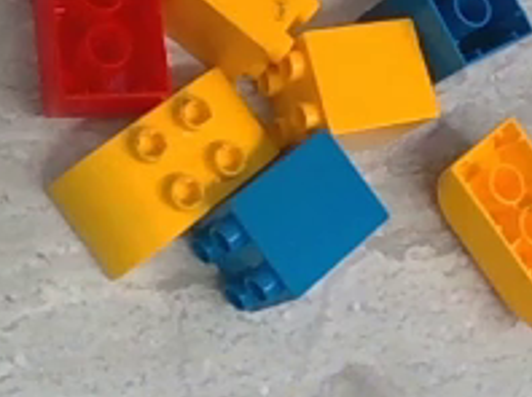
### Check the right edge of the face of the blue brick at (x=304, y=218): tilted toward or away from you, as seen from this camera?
away from me

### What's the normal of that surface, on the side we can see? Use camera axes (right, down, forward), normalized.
[0.38, -0.20, -0.90]

